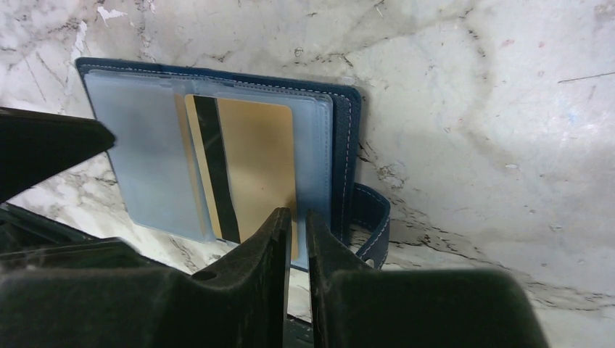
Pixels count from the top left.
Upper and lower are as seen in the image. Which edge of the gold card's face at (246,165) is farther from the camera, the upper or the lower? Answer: Lower.
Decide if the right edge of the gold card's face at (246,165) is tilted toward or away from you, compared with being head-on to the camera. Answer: Toward.
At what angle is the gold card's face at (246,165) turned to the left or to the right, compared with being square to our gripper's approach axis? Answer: Left by 23°.
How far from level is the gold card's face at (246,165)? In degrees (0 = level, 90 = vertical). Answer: 3°.
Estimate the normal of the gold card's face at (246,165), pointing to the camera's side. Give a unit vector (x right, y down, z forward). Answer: x=-0.38, y=0.46, z=-0.81
